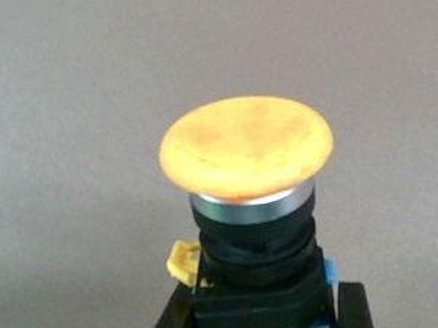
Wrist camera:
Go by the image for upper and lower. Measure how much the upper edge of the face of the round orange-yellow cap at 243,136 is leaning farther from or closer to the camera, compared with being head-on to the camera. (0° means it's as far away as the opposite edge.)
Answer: 54 deg farther from the camera
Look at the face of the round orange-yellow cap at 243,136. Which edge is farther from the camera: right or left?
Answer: The left edge
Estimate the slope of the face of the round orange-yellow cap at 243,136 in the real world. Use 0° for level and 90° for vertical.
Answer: 42 deg
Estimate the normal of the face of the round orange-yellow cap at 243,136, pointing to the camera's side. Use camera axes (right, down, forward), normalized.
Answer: [-0.17, -0.77, -0.62]
